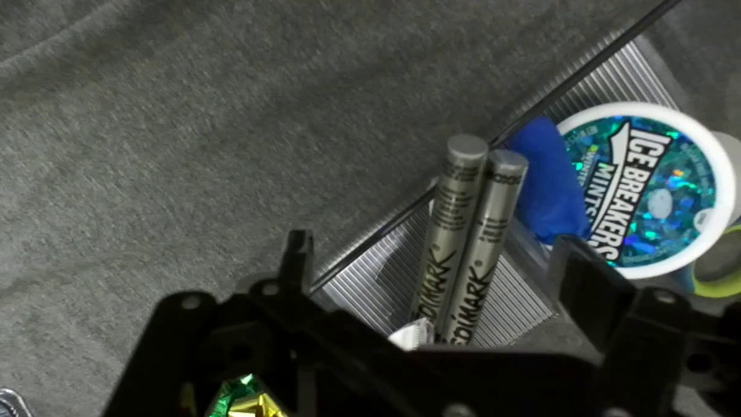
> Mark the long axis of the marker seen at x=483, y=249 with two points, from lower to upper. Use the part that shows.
x=452, y=346 and x=515, y=152
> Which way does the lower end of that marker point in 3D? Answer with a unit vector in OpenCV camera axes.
(-0.17, 0.89, 0.42)
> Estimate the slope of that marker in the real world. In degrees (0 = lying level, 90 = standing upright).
6°
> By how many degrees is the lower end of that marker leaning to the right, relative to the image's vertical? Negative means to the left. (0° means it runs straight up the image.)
-18
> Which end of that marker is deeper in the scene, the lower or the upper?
lower
